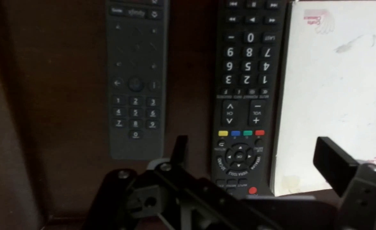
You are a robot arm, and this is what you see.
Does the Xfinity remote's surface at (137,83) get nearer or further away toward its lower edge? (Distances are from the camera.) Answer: Further away
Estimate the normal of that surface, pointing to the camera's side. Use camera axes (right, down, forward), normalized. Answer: (0.04, 0.30, -0.95)
